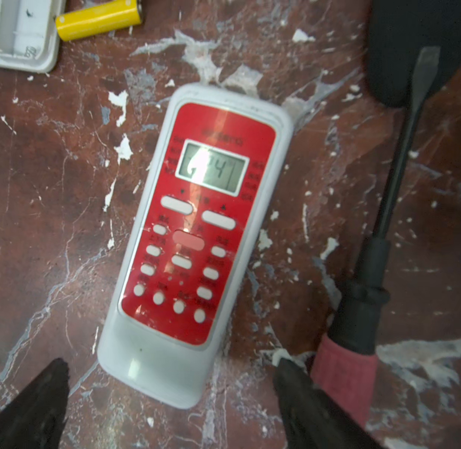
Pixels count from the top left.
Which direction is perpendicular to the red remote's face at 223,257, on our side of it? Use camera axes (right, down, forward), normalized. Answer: (0.04, 0.04, -1.00)
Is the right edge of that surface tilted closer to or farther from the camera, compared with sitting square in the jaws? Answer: Closer
